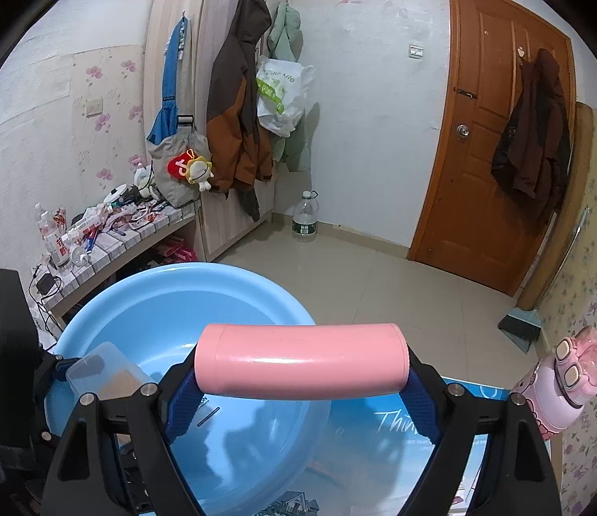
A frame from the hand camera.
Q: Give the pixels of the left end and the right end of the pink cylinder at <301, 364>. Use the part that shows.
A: <194, 356> and <408, 359>
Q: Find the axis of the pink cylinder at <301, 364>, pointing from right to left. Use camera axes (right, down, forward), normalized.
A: [-1.00, -0.02, 0.00]
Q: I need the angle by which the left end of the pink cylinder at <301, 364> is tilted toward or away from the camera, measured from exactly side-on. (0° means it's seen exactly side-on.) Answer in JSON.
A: {"direction": "toward", "degrees": 1}
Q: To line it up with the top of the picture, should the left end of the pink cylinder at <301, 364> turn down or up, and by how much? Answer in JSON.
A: {"turn": "down", "degrees": 1}
